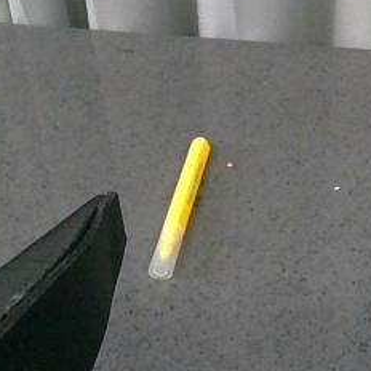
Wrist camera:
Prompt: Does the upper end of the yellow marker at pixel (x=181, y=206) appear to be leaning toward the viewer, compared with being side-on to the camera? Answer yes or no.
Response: no

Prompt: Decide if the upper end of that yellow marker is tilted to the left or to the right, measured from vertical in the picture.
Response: right

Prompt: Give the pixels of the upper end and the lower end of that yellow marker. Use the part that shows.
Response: (x=202, y=137) and (x=158, y=279)

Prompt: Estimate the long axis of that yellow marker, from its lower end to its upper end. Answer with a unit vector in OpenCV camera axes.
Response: [0.21, -0.69, 0.69]

